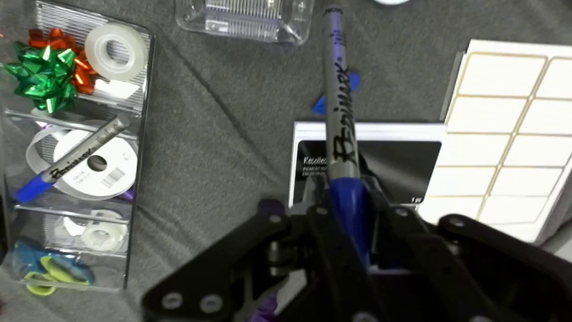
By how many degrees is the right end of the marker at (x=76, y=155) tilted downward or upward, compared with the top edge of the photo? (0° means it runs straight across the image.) 38° up
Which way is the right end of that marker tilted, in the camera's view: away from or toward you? toward
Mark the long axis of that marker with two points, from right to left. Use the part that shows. (x=126, y=116) and (x=18, y=201)
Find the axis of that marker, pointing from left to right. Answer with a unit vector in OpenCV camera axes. [0.82, -0.49, -0.29]
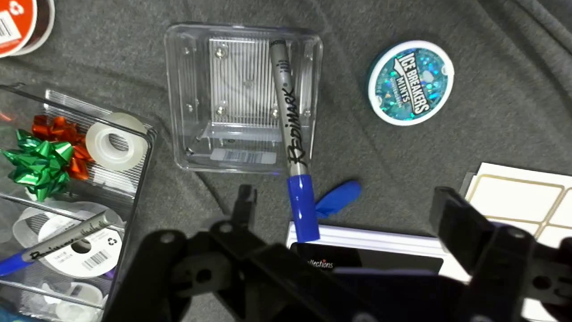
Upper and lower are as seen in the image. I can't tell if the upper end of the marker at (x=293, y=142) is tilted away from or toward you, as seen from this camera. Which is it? away
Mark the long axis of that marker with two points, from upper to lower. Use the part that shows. (x=277, y=39) and (x=309, y=241)
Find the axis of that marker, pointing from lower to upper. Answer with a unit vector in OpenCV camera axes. [-0.13, -0.93, 0.35]
